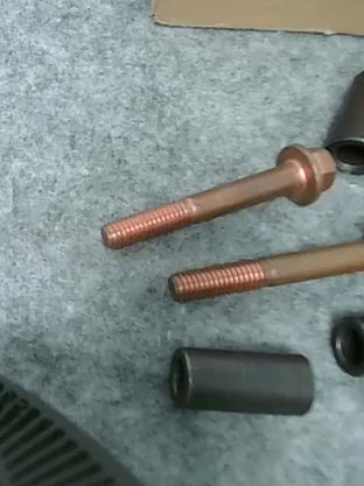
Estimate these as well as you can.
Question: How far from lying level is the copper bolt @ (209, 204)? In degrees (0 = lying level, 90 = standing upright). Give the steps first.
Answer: Ends: right (335, 162); left (103, 239)
Axis, left to right (right, down, forward): [0.91, -0.31, 0.29]
Up: [0.26, -0.43, -0.87]
Result: 7 deg

